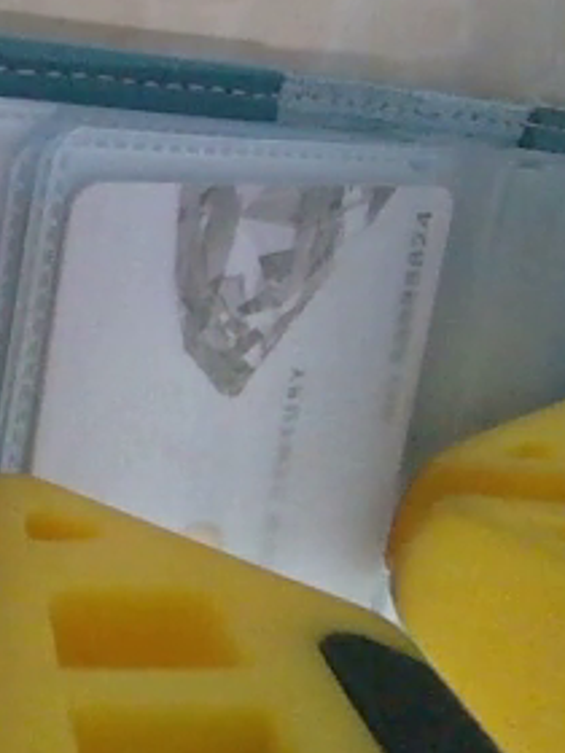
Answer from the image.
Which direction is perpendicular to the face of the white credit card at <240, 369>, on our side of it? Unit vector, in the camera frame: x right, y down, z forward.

(0.73, 0.36, -0.58)

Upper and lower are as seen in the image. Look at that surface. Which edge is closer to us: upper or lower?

Upper

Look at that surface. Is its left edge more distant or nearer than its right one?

Nearer

